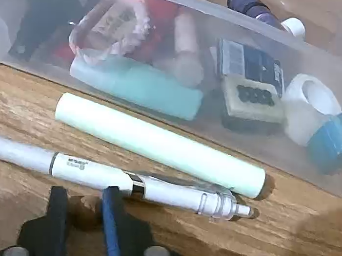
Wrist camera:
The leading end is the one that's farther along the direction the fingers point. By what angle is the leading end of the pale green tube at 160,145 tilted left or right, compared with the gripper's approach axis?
left by 65°
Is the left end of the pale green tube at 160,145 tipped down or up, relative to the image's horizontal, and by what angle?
up by 22°
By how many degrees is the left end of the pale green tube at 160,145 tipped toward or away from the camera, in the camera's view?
away from the camera by 3°
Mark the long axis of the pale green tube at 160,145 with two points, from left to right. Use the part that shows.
57,104 and 262,186
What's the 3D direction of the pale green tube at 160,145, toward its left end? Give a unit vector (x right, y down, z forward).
x=-0.93, y=-0.36, z=0.04
